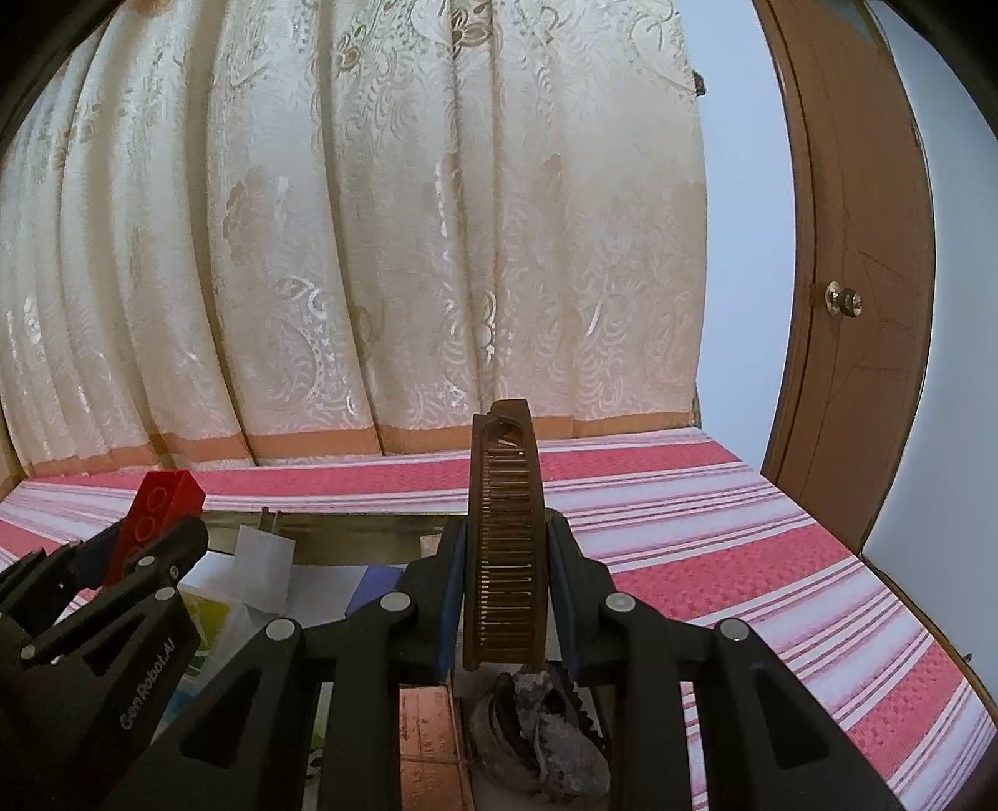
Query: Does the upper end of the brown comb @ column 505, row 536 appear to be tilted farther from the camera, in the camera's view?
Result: yes
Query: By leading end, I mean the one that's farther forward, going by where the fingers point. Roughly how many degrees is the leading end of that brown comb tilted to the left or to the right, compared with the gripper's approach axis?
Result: 0 deg
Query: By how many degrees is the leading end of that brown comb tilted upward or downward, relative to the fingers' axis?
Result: 34 deg upward
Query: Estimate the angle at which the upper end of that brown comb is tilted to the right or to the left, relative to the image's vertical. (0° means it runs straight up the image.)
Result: 0 deg
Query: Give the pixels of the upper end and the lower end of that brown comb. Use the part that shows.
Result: column 504, row 399 and column 506, row 671
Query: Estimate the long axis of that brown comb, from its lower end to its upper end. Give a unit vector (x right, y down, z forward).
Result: (0.01, -0.71, 0.70)
